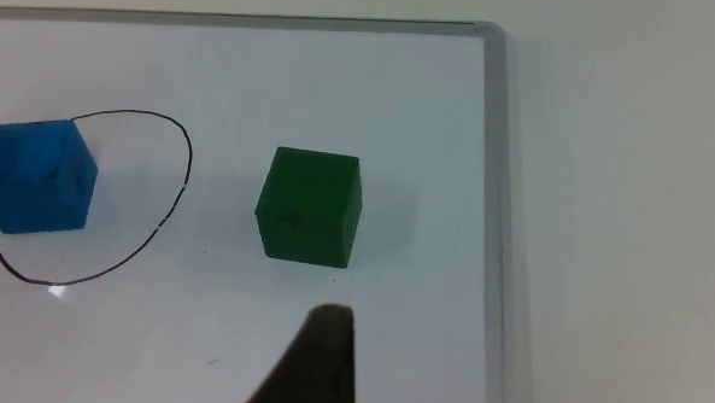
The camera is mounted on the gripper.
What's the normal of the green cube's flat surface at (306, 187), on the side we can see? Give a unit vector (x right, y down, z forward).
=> (-0.05, -0.59, -0.80)
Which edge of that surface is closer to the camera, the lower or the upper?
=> Lower
